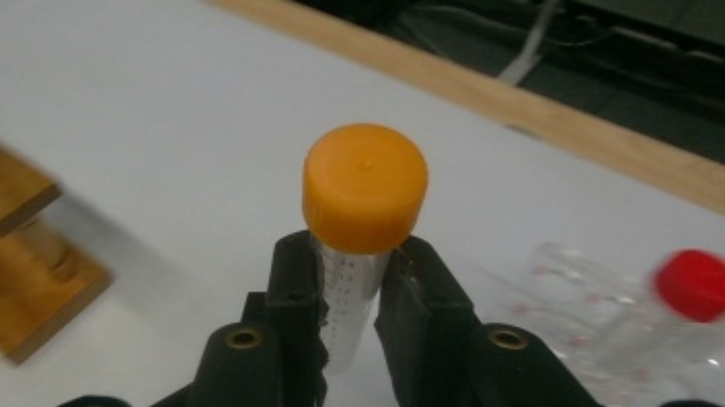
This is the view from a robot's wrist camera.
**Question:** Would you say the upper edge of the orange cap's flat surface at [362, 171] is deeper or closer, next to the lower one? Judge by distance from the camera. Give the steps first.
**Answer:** Normal (right, down, forward): [0.09, -0.53, -0.84]
Result: deeper

